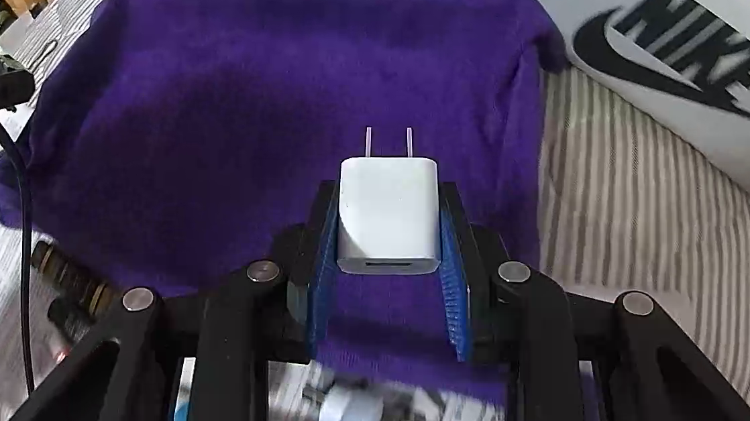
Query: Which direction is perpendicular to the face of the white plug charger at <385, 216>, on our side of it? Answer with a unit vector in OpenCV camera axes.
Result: x=-0.06, y=-0.20, z=-0.98
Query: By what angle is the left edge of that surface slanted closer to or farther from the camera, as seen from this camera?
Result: 2° farther from the camera
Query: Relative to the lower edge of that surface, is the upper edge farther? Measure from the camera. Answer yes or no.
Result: yes
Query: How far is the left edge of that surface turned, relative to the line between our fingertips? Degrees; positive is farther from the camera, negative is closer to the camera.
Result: 2
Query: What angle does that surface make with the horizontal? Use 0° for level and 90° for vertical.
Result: 9°
